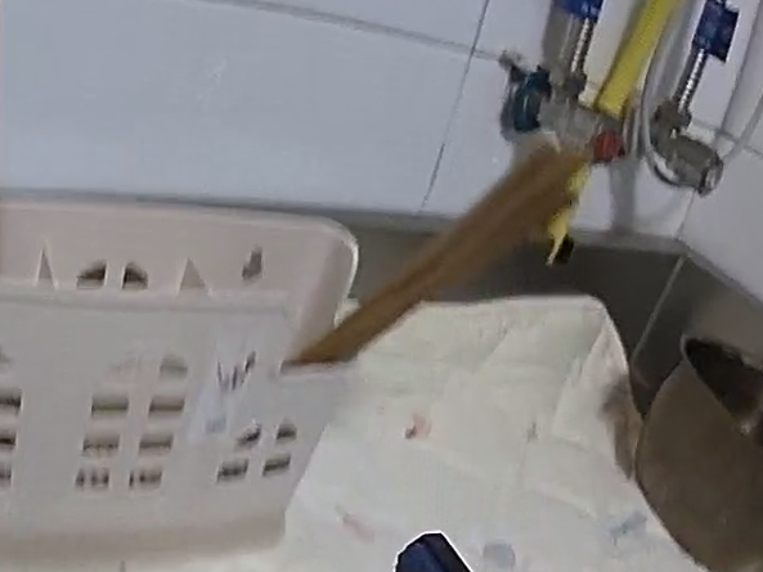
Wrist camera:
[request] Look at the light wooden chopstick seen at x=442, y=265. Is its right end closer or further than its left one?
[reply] Closer.
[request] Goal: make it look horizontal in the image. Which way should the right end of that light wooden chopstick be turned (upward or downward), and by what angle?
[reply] Turn it down by 38°.
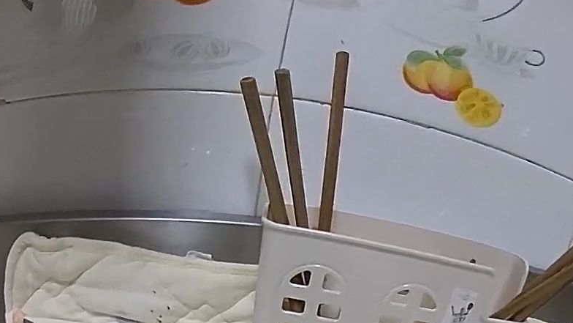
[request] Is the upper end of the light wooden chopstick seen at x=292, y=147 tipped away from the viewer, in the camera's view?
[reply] No.
